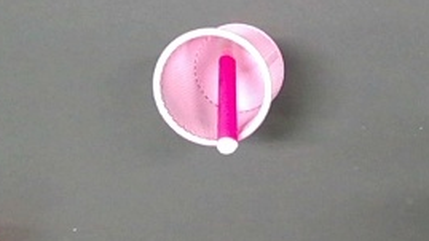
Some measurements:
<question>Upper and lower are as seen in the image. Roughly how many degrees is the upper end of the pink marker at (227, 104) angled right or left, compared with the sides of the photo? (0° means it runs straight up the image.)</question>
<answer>Left by 1°.</answer>
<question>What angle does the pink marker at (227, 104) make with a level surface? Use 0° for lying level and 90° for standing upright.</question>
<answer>52°.</answer>
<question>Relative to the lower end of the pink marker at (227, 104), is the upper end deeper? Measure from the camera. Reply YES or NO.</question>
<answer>YES</answer>
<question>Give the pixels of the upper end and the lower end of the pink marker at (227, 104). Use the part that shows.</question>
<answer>(227, 55) and (228, 154)</answer>
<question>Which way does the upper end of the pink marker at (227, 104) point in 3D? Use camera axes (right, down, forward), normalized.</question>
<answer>(0.00, -0.76, 0.65)</answer>
